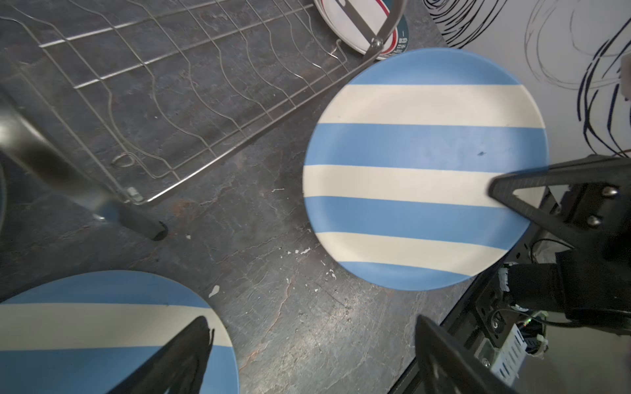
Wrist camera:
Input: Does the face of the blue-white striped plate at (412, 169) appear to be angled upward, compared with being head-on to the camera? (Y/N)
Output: N
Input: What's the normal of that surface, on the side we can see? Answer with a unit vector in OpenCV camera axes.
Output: (-0.13, 0.29, -0.95)
